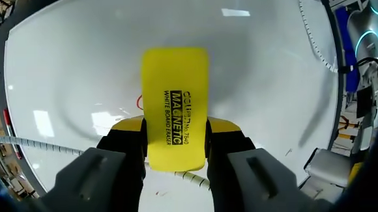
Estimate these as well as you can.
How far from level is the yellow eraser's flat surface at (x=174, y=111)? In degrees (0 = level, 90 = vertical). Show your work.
Normal (right, down, forward): (0.09, 0.20, -0.98)
Up: (0.17, 0.22, -0.96)
Result: 5 degrees
